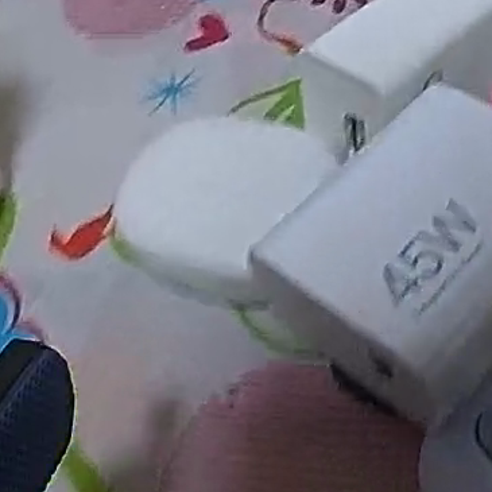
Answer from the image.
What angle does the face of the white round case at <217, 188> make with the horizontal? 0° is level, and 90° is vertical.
4°
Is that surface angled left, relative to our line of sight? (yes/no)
yes
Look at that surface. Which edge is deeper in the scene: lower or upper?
upper
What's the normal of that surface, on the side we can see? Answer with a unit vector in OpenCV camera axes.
x=-0.21, y=-0.55, z=-0.81
